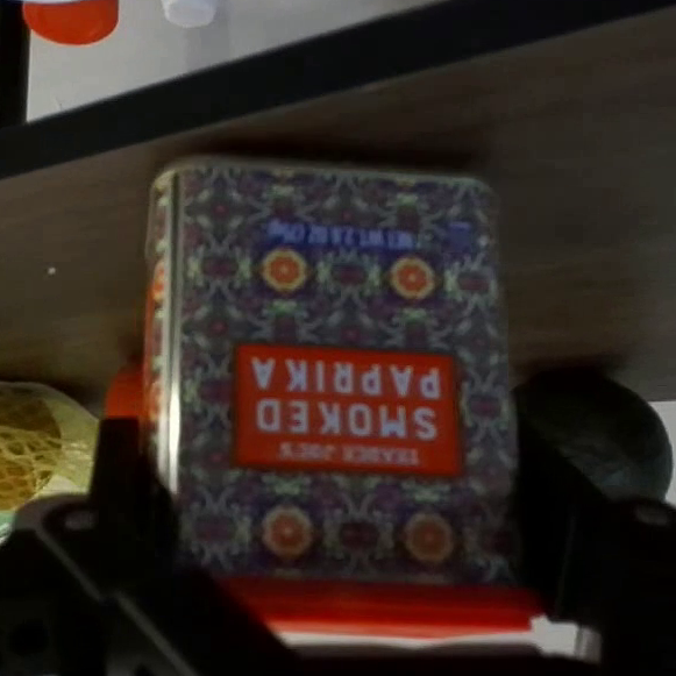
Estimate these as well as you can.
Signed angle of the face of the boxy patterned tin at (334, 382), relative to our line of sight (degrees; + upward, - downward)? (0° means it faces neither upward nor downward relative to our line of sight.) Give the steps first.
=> Normal (right, down, forward): (0.30, -0.34, -0.89)
Result: 18
